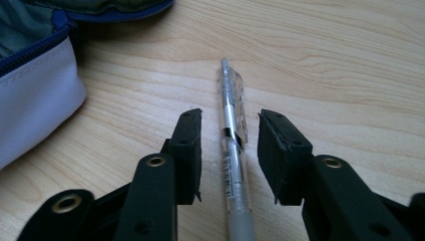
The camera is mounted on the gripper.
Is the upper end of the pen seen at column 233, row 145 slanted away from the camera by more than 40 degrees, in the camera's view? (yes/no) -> no
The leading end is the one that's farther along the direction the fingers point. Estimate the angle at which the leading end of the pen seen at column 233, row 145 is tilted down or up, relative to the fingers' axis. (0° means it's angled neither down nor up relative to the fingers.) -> 43 degrees up
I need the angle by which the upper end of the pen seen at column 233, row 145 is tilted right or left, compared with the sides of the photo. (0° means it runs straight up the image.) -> 4 degrees left
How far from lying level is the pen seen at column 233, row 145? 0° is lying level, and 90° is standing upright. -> 2 degrees
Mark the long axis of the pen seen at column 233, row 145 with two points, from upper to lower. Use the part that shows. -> column 228, row 58 and column 239, row 240
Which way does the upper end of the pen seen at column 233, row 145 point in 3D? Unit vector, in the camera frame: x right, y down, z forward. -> x=-0.01, y=-0.87, z=0.49
